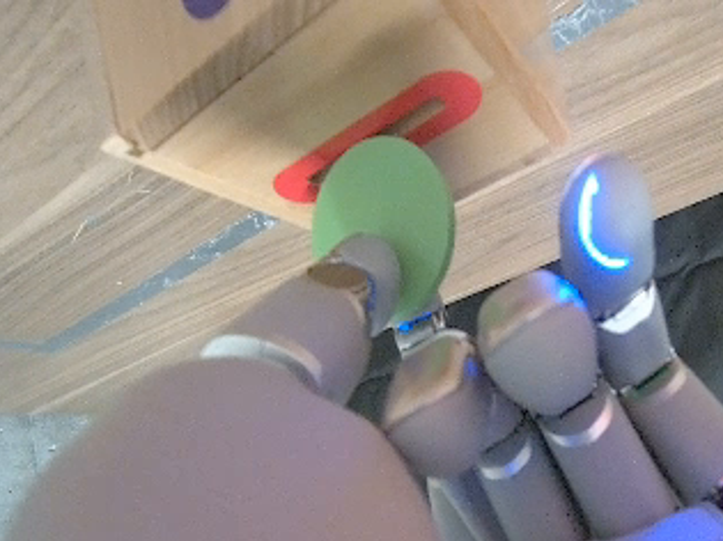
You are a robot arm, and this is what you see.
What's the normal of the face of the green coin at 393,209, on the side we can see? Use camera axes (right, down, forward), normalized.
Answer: [-0.53, -0.16, -0.84]
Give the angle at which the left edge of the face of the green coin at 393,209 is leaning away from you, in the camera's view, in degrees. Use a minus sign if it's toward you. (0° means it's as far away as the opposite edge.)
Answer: 29
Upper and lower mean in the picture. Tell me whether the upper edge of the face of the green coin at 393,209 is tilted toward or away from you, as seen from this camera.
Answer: away from me
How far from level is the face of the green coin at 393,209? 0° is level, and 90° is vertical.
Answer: 85°
